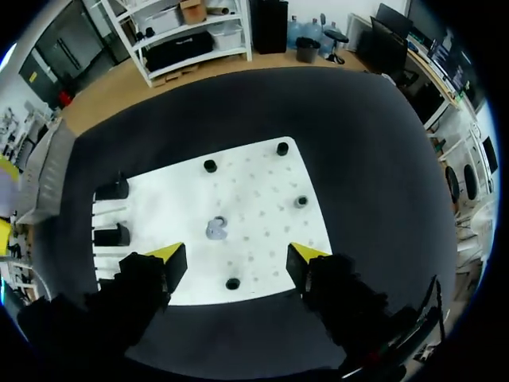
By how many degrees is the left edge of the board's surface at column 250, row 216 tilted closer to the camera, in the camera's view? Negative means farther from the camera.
-2
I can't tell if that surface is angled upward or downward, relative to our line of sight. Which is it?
up
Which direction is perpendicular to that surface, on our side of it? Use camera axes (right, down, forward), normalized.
x=-0.01, y=-0.32, z=-0.95
